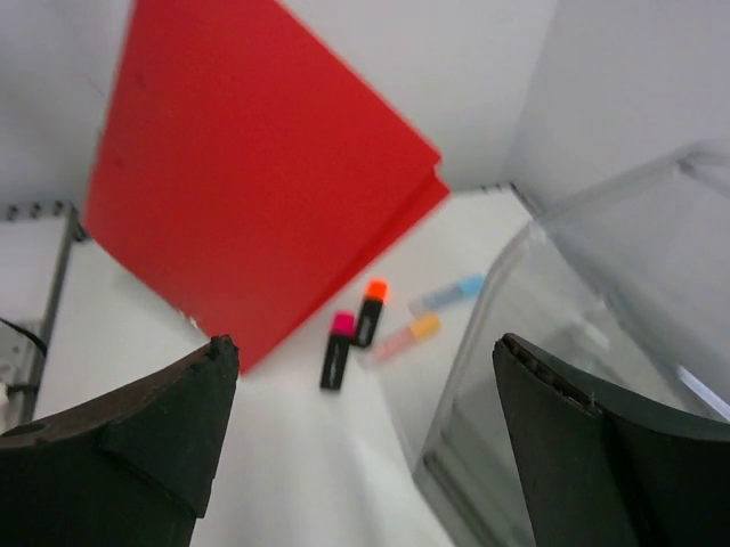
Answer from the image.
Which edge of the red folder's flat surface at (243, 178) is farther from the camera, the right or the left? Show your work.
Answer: Normal (right, down, forward): [-0.36, 0.50, -0.79]
Result: Left.
